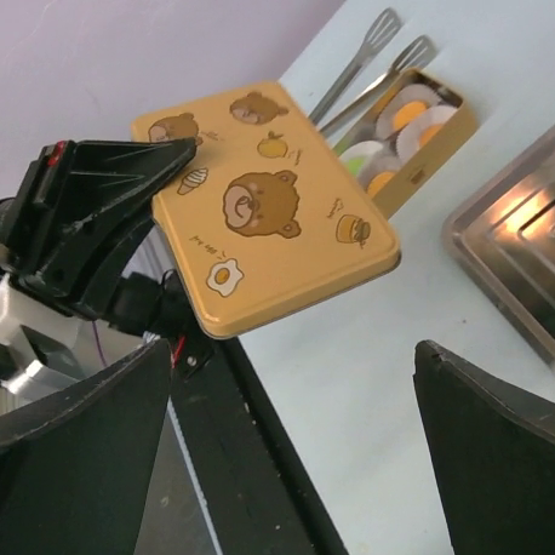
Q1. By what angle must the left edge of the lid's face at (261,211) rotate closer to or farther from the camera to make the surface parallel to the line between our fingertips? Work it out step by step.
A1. Normal (right, down, forward): (-0.10, -0.57, -0.82)
Line between the fingertips: (1.00, -0.01, -0.05)
Result: turn it closer to the camera by 3 degrees

